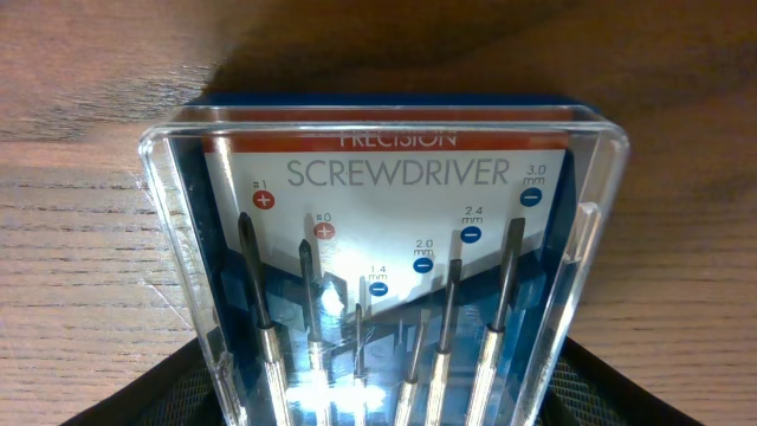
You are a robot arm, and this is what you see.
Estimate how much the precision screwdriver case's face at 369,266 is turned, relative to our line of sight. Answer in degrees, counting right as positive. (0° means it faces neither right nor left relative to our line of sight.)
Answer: 2
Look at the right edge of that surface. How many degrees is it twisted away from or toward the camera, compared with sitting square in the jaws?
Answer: 3° away
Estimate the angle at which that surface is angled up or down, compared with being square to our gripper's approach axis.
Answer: 2° down
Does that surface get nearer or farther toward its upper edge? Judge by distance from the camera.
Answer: Nearer
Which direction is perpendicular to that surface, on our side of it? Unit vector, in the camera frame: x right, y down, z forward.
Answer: [0.04, 0.45, -0.89]
